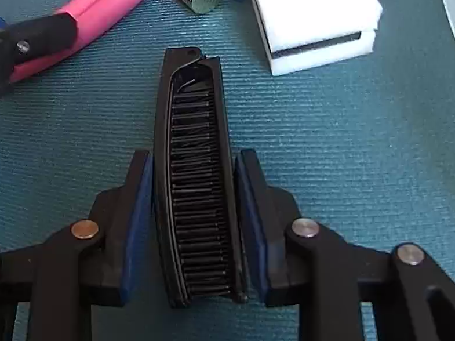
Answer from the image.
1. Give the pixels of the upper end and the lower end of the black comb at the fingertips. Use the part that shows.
185,46 and 204,305
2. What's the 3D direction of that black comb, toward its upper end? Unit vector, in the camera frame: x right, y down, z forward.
(-0.11, -0.91, 0.39)
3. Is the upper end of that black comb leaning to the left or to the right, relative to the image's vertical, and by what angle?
left by 4 degrees
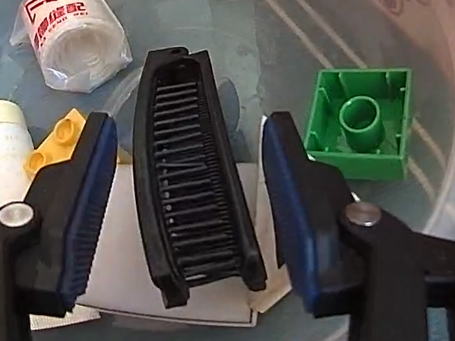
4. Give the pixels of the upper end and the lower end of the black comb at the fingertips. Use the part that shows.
175,47 and 203,302
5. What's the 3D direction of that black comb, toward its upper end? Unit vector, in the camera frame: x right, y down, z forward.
(-0.14, -0.72, 0.68)
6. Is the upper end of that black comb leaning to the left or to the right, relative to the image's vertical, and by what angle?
left by 6 degrees
